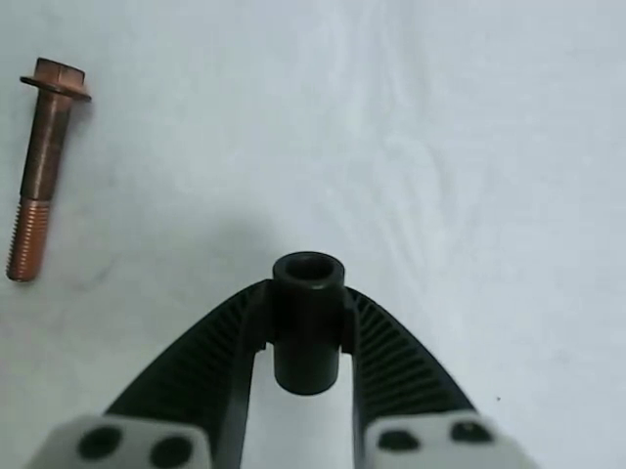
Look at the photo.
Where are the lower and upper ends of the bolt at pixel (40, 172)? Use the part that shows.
(20, 281) and (61, 64)
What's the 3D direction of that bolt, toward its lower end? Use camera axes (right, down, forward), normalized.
x=-0.27, y=0.95, z=0.15
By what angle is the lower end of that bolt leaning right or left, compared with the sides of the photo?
left by 11 deg
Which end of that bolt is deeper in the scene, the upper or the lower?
lower
